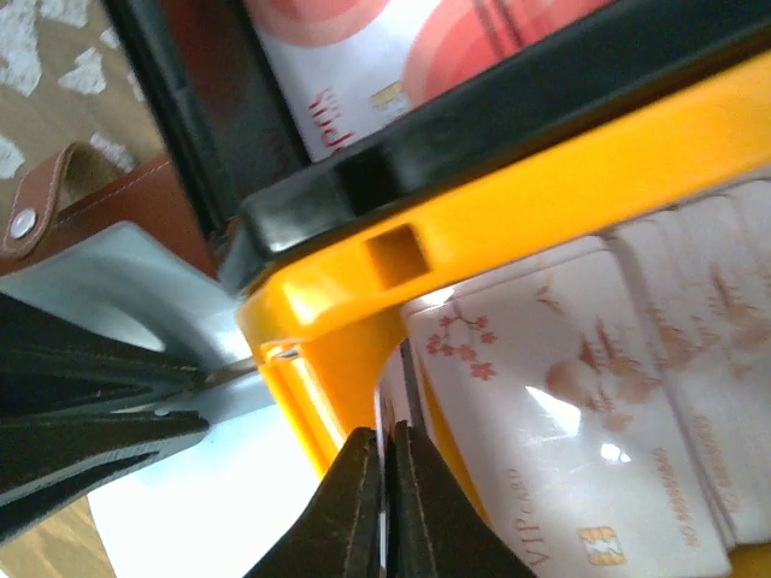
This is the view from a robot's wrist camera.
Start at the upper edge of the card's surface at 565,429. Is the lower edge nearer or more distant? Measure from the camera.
more distant
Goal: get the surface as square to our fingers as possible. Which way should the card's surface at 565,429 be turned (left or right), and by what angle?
turn it right by 7 deg
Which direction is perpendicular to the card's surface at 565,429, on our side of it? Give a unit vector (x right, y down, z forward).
[-0.12, 0.13, -0.98]
